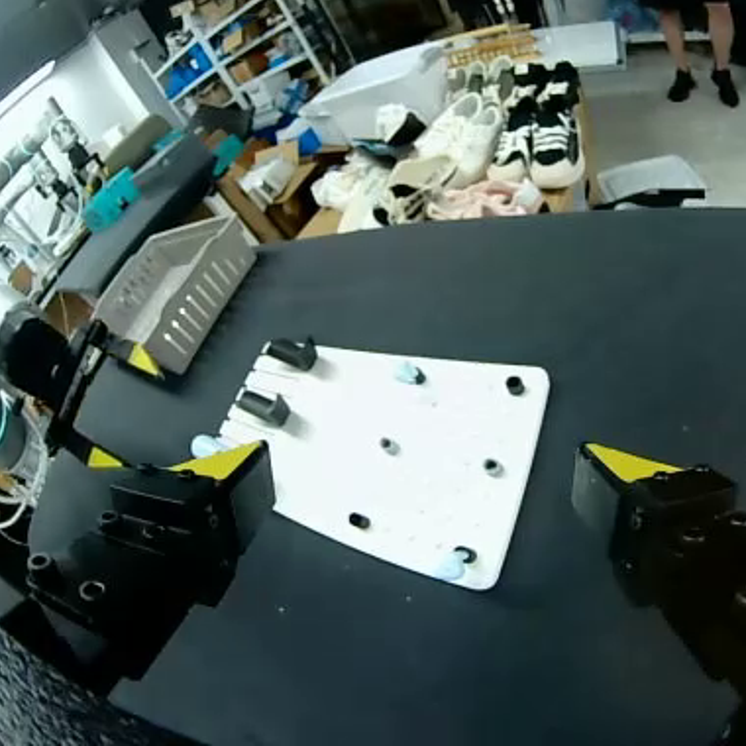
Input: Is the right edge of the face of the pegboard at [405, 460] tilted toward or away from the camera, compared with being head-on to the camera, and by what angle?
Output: 26 degrees toward.
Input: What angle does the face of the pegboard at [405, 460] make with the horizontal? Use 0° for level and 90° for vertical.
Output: 0 degrees.
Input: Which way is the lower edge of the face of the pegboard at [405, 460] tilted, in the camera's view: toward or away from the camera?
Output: Toward.
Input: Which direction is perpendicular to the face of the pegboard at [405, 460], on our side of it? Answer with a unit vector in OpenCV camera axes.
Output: x=-0.47, y=-0.50, z=-0.73
